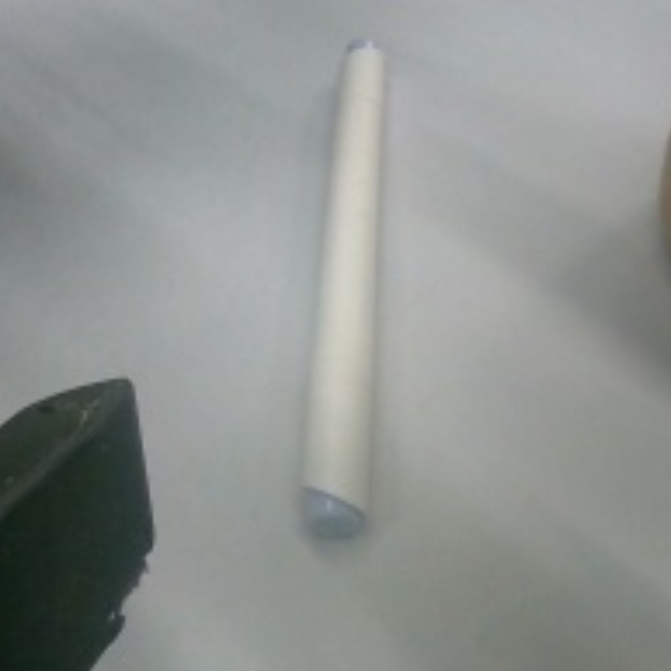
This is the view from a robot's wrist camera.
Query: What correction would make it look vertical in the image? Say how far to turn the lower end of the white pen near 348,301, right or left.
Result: turn it right by 3 degrees
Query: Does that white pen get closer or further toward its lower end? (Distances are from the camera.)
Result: closer
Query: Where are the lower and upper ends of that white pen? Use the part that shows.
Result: 334,537 and 363,42
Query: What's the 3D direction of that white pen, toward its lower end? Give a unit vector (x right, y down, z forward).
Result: [-0.06, 0.80, -0.60]
